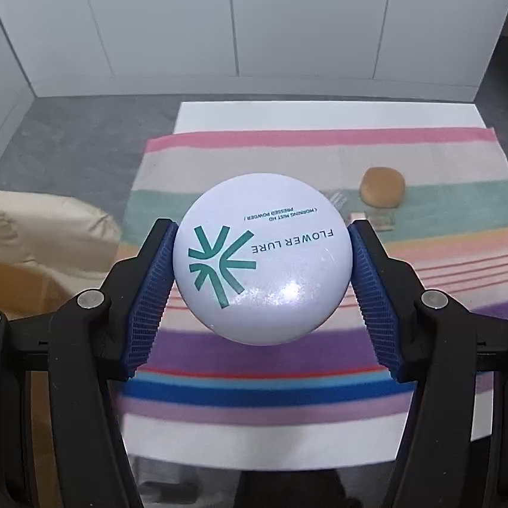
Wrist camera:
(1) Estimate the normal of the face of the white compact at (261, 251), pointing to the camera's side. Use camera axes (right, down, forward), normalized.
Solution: (-0.04, -0.27, -0.96)
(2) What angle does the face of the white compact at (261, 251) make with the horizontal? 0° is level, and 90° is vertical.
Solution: 7°
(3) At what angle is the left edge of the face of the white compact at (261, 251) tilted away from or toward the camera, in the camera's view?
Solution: away by 1°
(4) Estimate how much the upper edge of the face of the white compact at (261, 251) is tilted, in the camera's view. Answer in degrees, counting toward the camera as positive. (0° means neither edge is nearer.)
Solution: -16
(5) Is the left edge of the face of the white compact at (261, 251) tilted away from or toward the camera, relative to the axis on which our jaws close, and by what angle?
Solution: away by 2°
